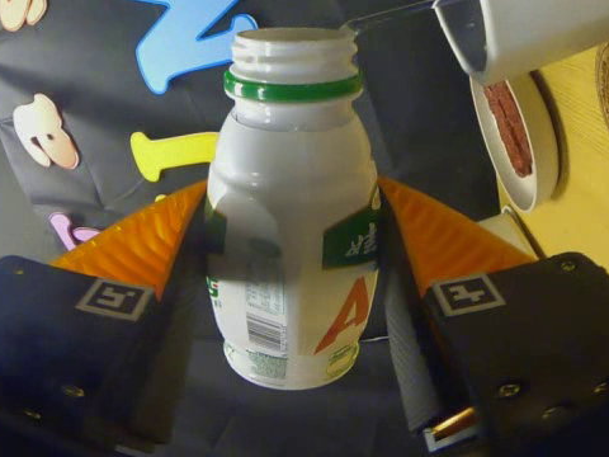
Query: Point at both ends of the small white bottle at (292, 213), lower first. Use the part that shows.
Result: (289, 389) and (296, 28)
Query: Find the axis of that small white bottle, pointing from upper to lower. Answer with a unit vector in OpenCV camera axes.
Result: (-0.02, 0.87, 0.50)
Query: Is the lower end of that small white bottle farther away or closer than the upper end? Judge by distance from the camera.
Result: Farther away.
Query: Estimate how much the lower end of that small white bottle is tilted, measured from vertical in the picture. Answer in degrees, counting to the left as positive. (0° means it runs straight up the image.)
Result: 1
